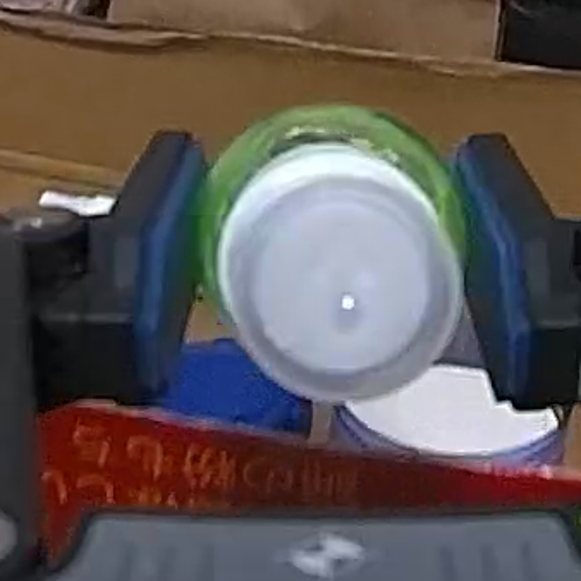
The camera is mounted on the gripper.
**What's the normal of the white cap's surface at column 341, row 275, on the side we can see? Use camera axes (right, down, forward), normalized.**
(-0.14, 0.11, -0.98)

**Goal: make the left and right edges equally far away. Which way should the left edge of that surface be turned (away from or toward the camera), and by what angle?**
turn it toward the camera by 6 degrees

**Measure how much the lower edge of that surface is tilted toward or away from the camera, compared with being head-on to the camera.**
away by 6 degrees

